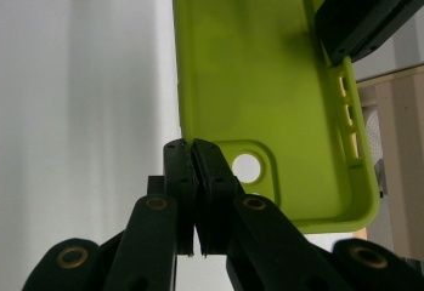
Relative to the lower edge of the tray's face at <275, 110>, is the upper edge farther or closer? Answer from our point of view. Farther.
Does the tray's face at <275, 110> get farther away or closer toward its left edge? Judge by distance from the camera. Closer.
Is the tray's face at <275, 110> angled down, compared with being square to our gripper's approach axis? No.
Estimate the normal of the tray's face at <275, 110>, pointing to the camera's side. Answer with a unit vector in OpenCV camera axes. [0.14, -0.18, -0.97]
